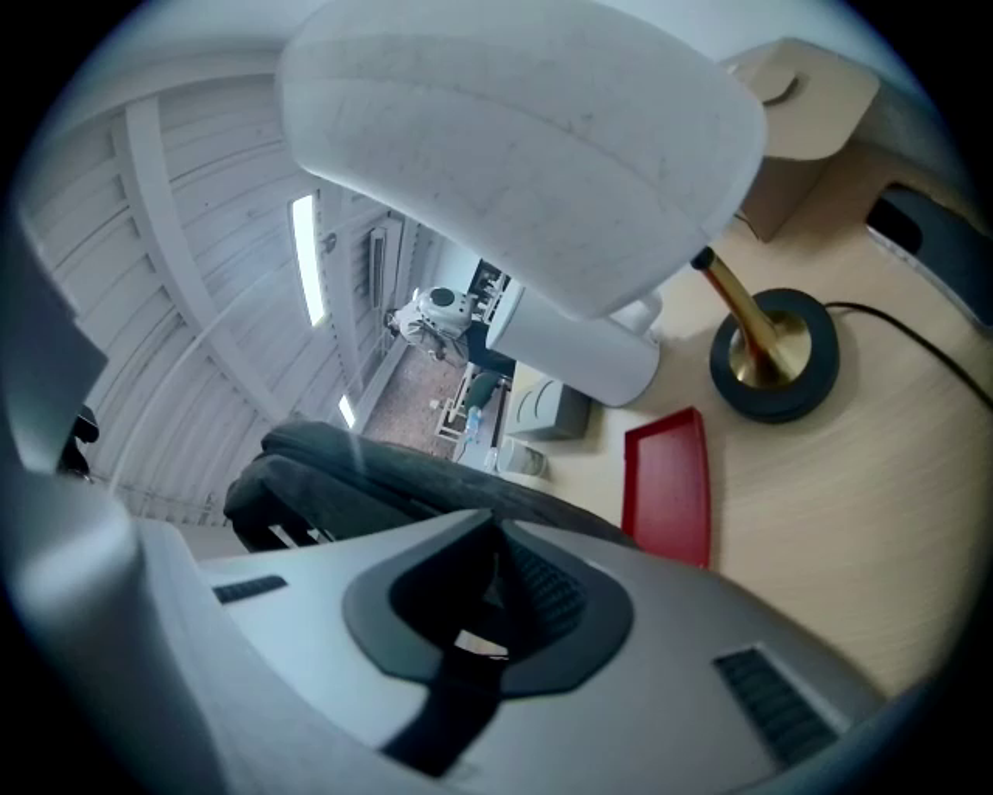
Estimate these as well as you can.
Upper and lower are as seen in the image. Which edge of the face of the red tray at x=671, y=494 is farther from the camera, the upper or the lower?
upper
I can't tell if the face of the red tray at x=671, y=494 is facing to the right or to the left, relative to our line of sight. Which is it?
left
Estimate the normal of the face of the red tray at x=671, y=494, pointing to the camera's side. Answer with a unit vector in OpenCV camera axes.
(-0.90, -0.36, -0.26)
